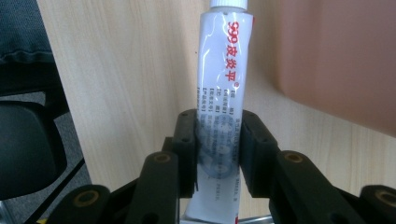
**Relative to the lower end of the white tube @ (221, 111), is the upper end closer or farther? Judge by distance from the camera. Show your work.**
Ends: upper (225, 0); lower (216, 223)
Axis, lower to upper (right, down, forward): (0.00, -0.94, -0.33)
Result: closer

